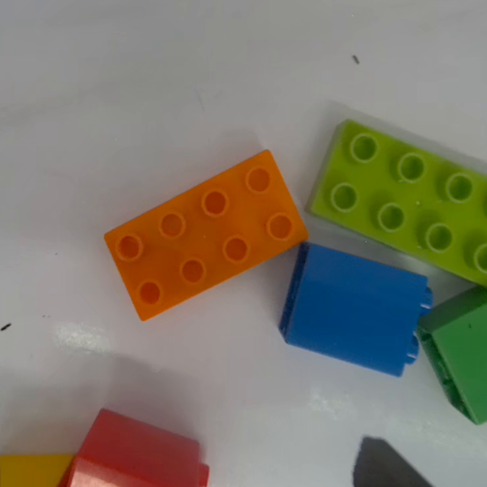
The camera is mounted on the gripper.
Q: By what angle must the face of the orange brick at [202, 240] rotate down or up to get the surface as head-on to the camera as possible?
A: Turn it 7° up
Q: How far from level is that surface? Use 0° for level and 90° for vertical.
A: 3°
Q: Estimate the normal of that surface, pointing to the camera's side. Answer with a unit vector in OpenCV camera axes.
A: (0.09, 0.12, -0.99)
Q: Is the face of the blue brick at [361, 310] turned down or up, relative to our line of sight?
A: Down
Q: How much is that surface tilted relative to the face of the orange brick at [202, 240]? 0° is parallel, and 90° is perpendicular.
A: 1°
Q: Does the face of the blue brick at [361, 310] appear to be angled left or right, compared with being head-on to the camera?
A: Right
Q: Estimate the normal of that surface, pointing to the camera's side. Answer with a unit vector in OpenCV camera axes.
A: (0.09, 0.11, -0.99)
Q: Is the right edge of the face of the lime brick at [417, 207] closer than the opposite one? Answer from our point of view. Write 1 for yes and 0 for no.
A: 0
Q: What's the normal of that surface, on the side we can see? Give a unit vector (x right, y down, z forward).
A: (0.09, 0.06, -0.99)
